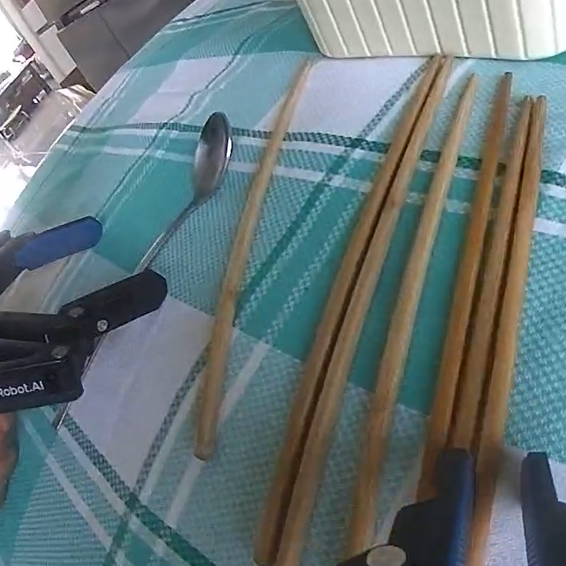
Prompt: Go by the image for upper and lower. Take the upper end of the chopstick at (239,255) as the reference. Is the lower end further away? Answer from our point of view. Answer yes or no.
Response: No

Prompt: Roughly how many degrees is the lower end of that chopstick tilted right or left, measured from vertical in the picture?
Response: 15° left

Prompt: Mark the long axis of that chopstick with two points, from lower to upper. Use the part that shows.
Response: (202,459) and (307,58)

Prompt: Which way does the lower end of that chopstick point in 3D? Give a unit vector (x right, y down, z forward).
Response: x=-0.15, y=0.84, z=-0.52

